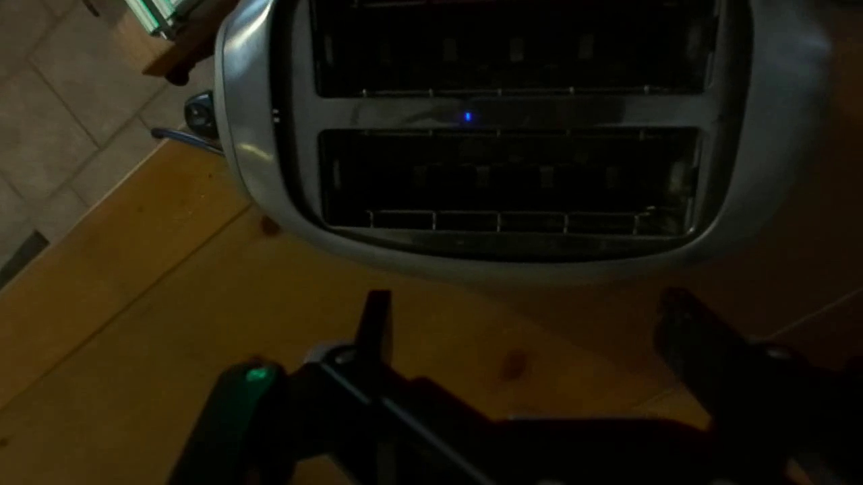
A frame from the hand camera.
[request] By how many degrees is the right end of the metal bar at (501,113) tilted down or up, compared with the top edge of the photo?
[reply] 0°
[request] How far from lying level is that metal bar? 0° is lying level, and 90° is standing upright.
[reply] 1°
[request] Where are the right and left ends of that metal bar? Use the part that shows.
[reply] (718,111) and (306,115)
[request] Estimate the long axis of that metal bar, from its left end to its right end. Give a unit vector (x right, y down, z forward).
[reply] x=0.99, y=0.03, z=-0.15
